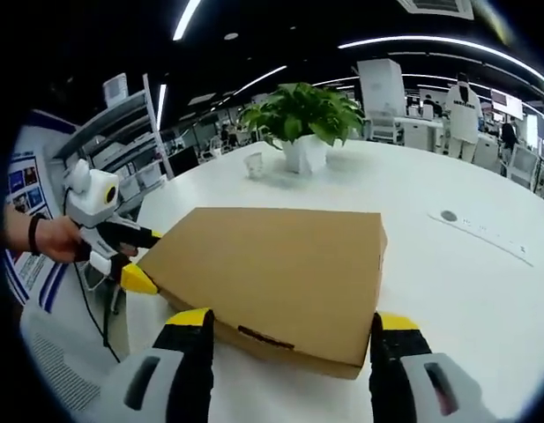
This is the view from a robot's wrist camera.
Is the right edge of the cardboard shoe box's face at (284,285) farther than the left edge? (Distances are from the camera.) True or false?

false

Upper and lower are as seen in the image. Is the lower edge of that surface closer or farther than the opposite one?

closer

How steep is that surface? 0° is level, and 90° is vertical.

1 degree

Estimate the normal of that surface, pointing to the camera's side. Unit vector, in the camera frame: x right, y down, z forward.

[-0.24, -0.86, -0.45]

